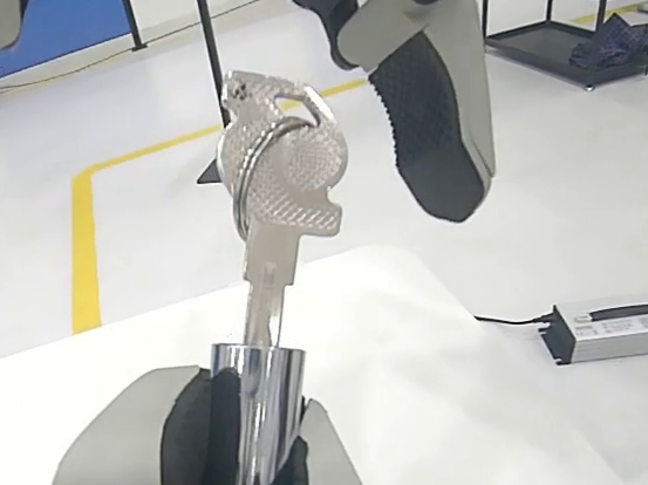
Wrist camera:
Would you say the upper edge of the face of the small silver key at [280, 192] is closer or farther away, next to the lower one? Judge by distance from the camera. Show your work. Normal (right, down, forward): x=0.19, y=-0.07, z=-0.98
Result: Farther away
